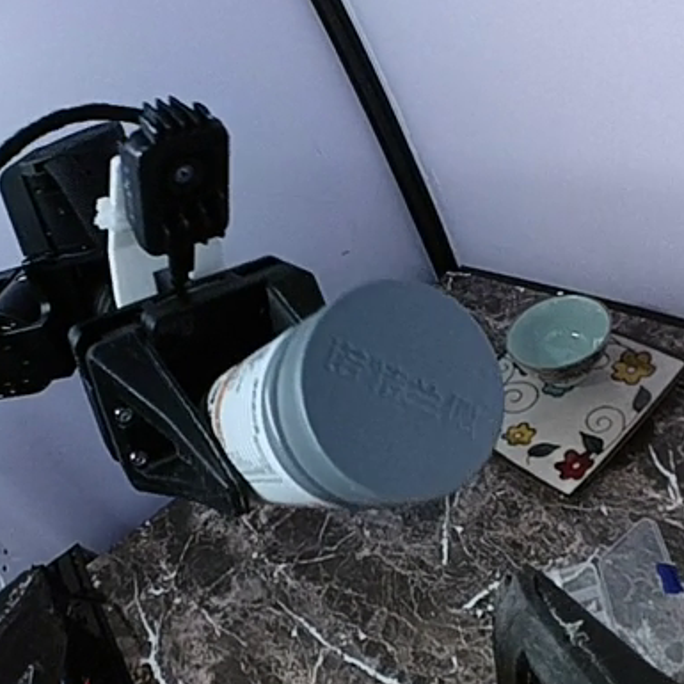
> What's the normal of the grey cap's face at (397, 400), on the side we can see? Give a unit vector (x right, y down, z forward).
x=0.35, y=-0.26, z=-0.90
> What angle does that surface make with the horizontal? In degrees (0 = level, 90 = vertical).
58 deg
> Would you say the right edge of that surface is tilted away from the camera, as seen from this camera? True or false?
True
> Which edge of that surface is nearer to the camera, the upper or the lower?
The lower edge
